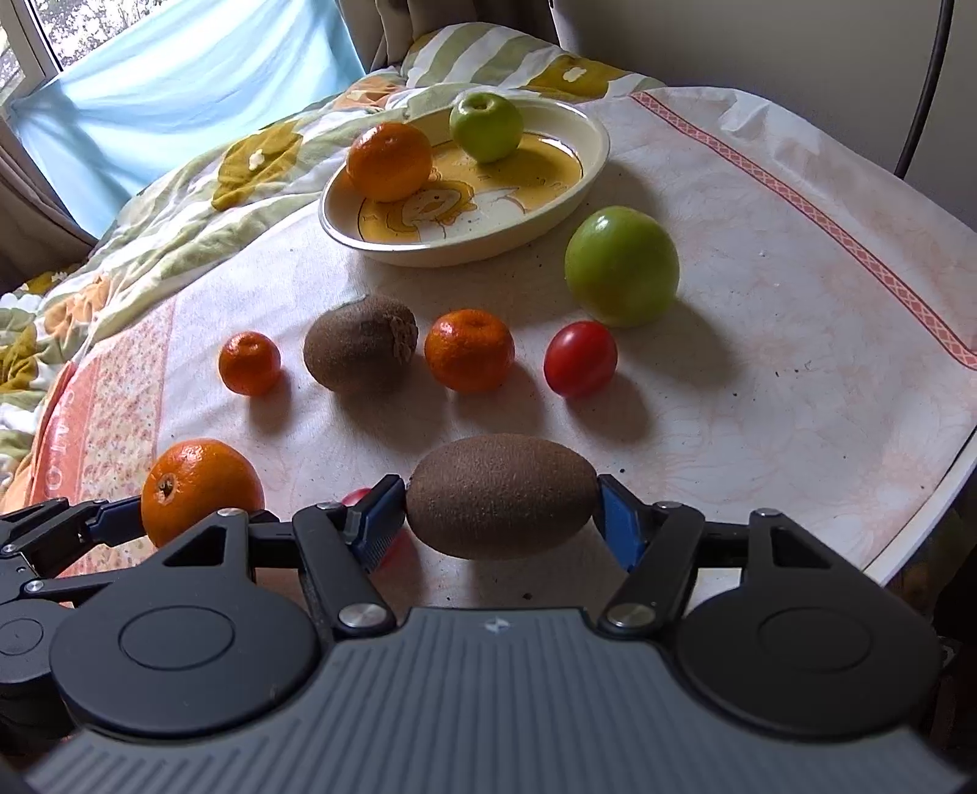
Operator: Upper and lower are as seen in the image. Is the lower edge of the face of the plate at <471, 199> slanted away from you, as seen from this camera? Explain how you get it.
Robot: Normal (right, down, forward): (-0.22, -0.50, -0.84)
Result: No.
